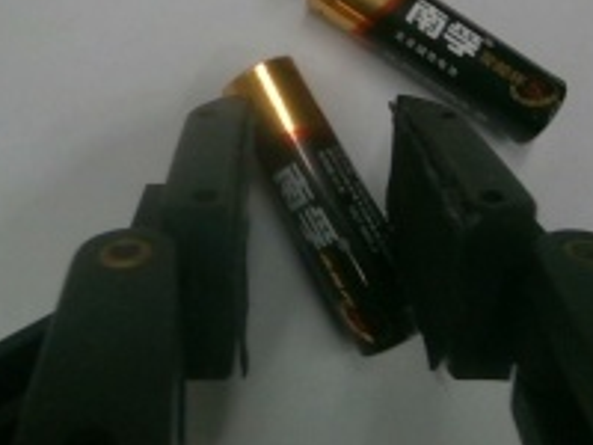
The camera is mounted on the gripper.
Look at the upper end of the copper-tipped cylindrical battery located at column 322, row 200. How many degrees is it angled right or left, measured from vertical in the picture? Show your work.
Ends: upper column 260, row 63; lower column 388, row 347
Result: left by 24 degrees
